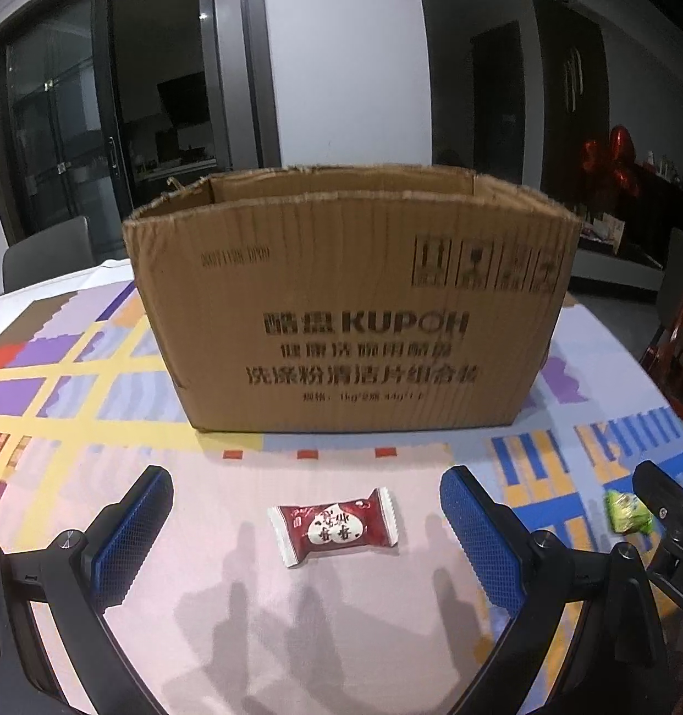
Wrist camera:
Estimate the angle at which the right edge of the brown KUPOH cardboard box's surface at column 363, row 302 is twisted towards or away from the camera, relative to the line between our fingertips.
Towards by 4°
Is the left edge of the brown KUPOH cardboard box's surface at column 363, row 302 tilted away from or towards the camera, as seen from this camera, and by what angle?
Towards by 5°
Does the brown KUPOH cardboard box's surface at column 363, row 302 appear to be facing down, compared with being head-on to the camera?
Yes
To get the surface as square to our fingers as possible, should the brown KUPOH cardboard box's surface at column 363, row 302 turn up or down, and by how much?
Turn it up by 26°
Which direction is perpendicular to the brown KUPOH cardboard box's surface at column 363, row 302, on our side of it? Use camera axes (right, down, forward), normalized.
(0.01, 0.63, -0.78)
